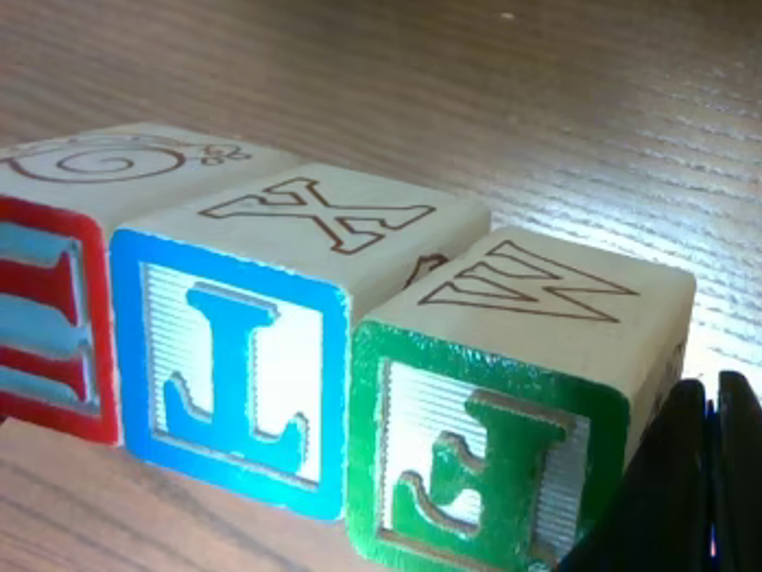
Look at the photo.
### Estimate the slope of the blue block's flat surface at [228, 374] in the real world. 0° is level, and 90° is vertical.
4°

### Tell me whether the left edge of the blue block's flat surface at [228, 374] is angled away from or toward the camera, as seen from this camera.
Away

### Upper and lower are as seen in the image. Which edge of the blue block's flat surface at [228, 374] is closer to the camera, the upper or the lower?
Upper

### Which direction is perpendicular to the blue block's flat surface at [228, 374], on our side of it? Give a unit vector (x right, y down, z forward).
[-0.54, 0.33, -0.77]

